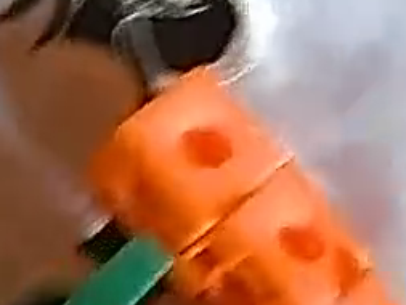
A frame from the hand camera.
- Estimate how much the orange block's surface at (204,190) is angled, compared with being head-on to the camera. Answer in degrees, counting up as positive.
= 25
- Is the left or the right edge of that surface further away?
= the right edge
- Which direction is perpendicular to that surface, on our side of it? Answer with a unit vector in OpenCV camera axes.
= x=0.35, y=-0.42, z=-0.84
